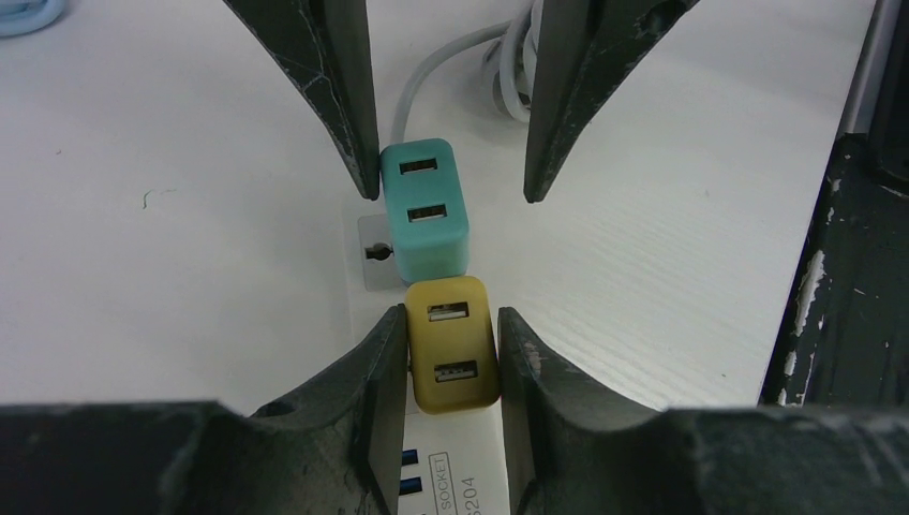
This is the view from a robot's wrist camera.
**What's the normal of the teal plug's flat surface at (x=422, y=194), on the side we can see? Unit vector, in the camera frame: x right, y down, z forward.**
(0.00, -0.32, -0.95)

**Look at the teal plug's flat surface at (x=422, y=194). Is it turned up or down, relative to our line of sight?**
Up.

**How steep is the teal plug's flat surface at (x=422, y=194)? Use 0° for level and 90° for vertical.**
1 degree.

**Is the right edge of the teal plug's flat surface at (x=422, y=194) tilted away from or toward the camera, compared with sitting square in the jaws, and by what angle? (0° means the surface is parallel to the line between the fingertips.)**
Away by 1 degree.

